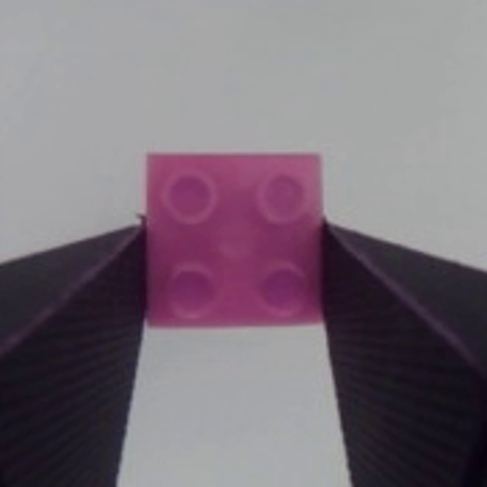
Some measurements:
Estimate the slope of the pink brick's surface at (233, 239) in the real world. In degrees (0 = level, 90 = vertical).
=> 11 deg
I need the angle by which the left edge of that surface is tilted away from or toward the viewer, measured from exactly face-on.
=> toward by 1 deg
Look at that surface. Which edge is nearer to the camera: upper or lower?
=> upper
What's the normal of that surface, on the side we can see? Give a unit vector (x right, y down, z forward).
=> [0.03, 0.15, -0.99]
